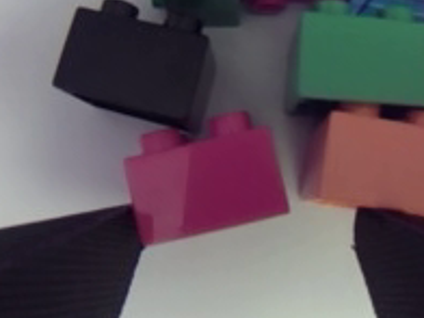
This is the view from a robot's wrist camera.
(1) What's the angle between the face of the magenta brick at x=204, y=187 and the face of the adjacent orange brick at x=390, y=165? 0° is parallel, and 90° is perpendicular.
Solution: 2°
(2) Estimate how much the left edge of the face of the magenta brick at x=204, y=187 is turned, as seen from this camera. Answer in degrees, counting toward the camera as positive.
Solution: -6
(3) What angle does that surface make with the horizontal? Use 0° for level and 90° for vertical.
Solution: 2°
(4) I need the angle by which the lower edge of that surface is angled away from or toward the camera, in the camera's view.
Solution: 3° away from the camera
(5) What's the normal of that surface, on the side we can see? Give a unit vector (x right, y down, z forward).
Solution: [-0.09, 0.00, -1.00]
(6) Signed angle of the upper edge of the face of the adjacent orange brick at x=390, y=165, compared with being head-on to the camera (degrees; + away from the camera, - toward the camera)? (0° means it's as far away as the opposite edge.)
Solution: 0
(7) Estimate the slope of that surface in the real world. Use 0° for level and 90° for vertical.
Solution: 1°
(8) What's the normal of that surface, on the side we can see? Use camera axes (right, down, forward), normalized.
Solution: [-0.06, 0.00, -1.00]
